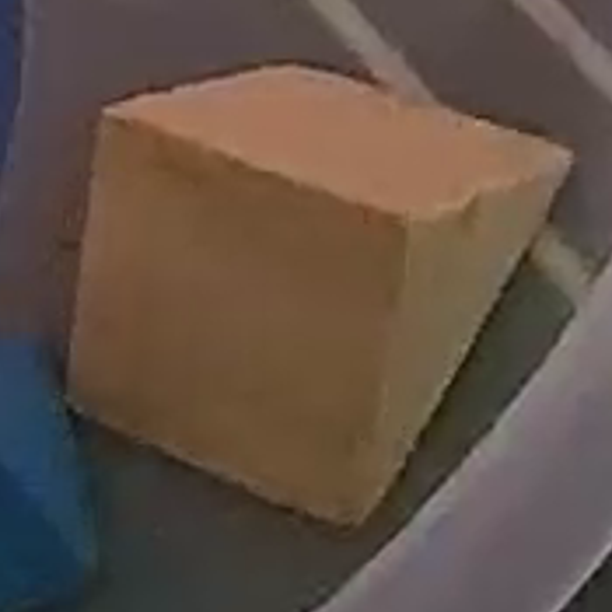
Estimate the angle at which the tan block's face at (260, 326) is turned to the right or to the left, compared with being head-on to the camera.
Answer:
32 degrees left
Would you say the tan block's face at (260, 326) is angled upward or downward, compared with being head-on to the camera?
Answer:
Down
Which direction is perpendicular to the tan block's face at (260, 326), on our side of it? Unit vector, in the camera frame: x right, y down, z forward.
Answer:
x=-0.49, y=0.29, z=-0.82
